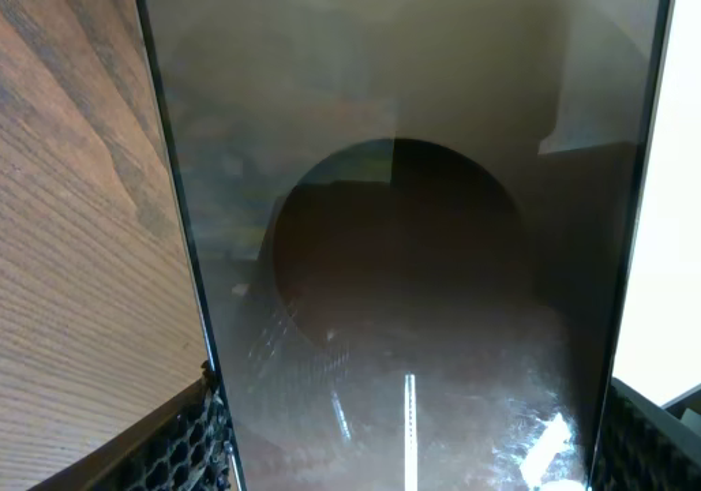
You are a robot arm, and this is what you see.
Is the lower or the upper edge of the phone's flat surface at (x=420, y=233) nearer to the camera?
Upper
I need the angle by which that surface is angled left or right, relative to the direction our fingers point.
2 deg left
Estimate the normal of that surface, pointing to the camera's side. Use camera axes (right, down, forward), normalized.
(-0.18, 0.30, -0.94)
